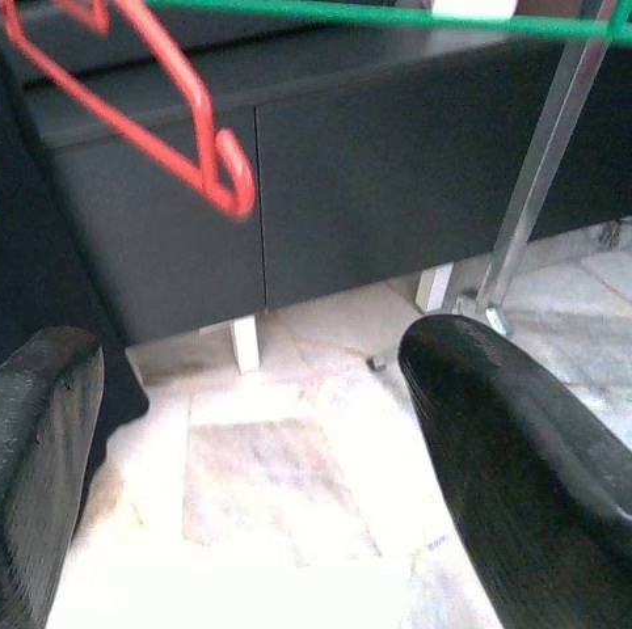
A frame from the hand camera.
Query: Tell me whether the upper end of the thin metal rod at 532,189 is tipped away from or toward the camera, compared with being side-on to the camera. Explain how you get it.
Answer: Ends: upper 591,40; lower 483,313
Axis, lower to upper (right, down, forward): (0.05, -0.70, -0.71)
Result: toward
